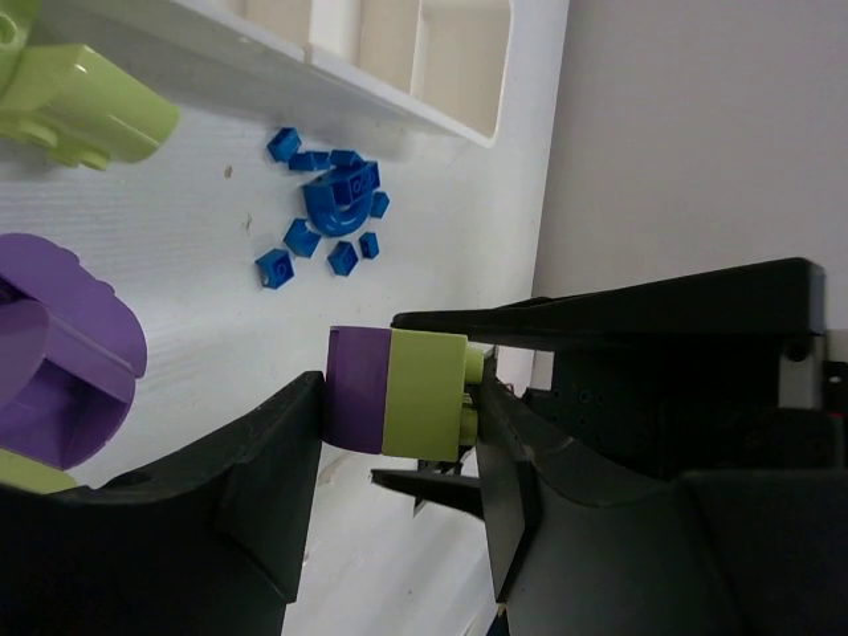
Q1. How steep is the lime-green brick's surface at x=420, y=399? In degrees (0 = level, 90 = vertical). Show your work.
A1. Normal (right, down, forward): (-0.01, -0.08, -1.00)
Up: (0.88, 0.19, -0.43)
Result: 66°.

